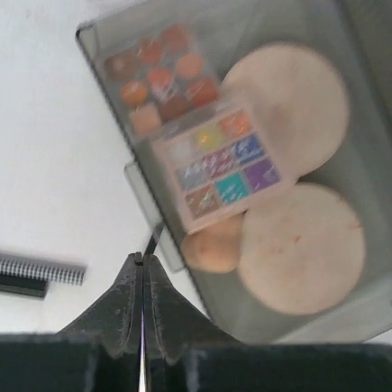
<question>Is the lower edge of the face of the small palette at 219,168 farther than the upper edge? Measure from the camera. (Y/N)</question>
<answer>N</answer>
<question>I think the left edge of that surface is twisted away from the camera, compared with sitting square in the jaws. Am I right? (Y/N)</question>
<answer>Y</answer>
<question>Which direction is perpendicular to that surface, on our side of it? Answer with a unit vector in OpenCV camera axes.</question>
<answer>x=-0.19, y=-0.31, z=-0.93</answer>
